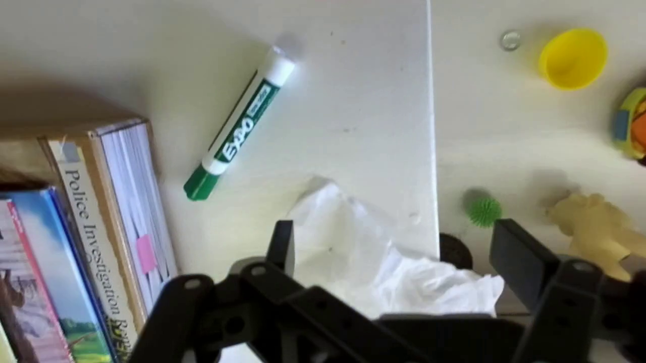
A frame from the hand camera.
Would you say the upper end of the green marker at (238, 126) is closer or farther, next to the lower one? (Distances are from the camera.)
Closer
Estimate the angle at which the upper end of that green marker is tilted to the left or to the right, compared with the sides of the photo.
Right by 33 deg
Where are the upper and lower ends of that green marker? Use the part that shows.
(286, 54) and (190, 199)
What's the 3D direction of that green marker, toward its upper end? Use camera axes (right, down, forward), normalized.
[0.59, -0.75, -0.31]
